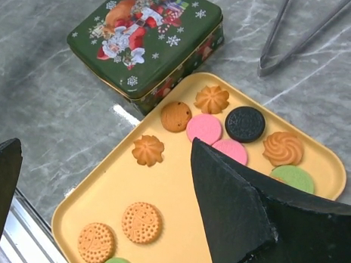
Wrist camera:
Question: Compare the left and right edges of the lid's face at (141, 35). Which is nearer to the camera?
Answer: the right edge

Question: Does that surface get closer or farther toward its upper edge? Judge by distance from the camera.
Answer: farther

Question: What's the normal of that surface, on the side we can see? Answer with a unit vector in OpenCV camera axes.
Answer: x=-0.16, y=-0.38, z=-0.91

